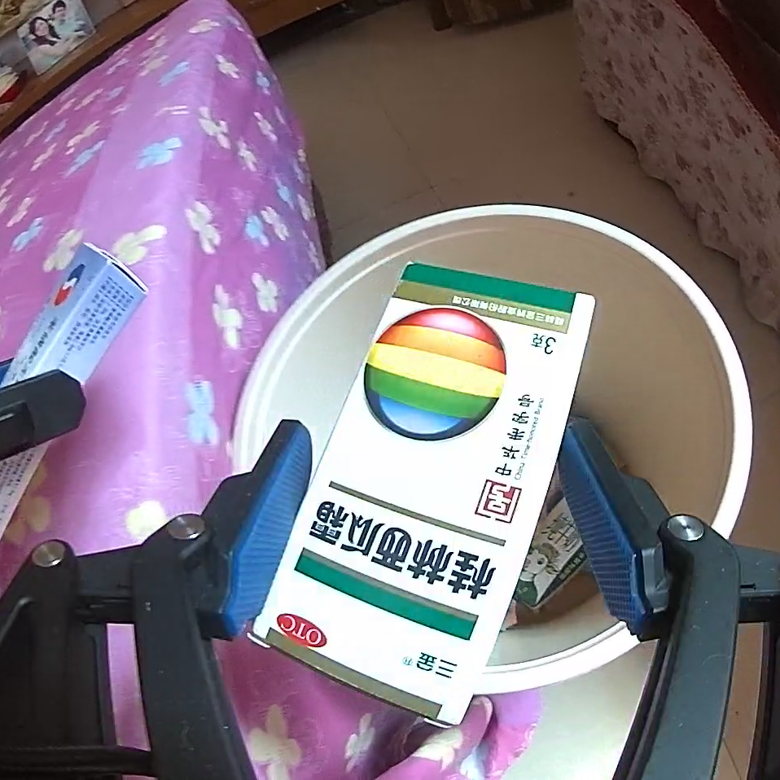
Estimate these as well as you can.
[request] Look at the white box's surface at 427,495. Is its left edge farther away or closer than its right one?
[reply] Farther away
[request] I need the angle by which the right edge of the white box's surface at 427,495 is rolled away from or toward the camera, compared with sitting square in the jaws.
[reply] Toward the camera by 10 deg
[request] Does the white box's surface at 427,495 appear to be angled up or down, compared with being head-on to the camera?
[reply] Up
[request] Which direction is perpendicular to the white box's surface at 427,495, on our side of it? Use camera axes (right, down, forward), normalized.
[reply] x=-0.25, y=-0.36, z=-0.90
